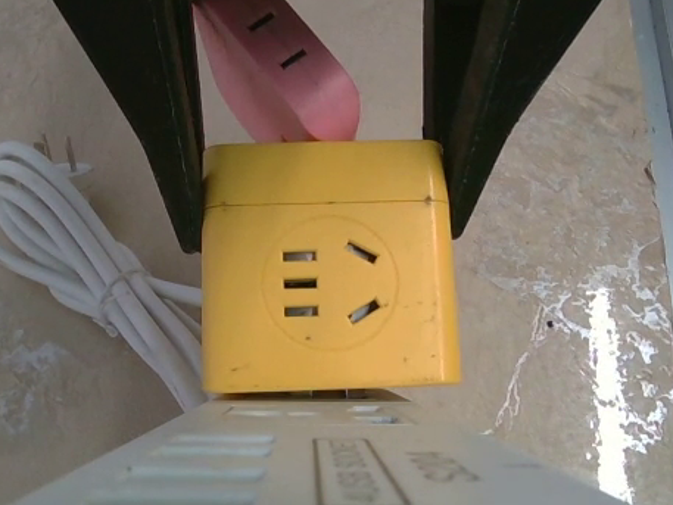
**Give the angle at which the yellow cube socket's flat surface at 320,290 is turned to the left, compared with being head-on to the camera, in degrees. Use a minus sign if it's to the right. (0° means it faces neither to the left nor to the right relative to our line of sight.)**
-3

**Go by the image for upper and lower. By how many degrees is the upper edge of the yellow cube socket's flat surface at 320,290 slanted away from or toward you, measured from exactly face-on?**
7 degrees away

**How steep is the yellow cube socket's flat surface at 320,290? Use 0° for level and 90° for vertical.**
21 degrees

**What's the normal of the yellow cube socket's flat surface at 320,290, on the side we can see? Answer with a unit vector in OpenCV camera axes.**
x=0.08, y=-0.19, z=-0.98

